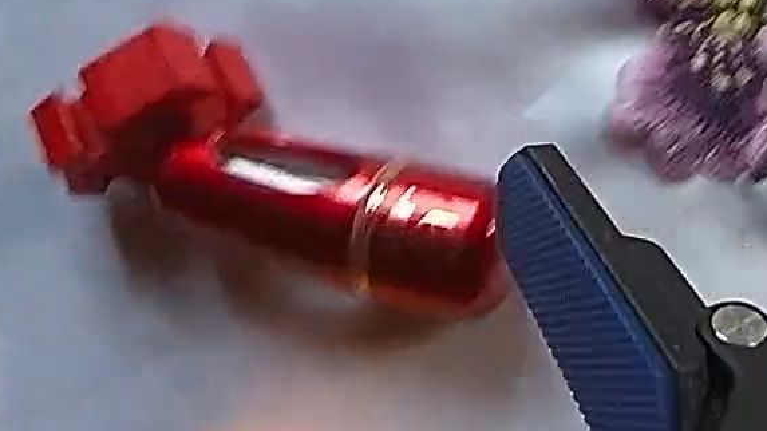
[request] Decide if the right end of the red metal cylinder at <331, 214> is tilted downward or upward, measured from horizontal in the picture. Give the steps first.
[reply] Ends: right <512, 262>; left <151, 157>
Result: Down
